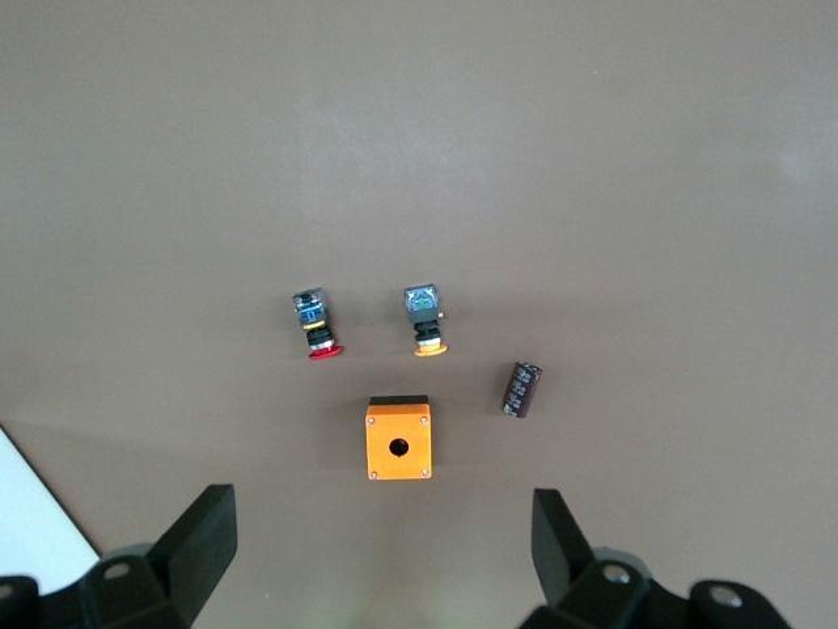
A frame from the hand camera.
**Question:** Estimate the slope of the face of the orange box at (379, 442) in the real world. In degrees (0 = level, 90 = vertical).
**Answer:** 1 degree.

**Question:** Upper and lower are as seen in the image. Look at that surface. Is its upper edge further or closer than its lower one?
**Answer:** Closer.

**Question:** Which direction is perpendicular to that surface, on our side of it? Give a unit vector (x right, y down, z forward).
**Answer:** [0.00, 0.18, -0.98]

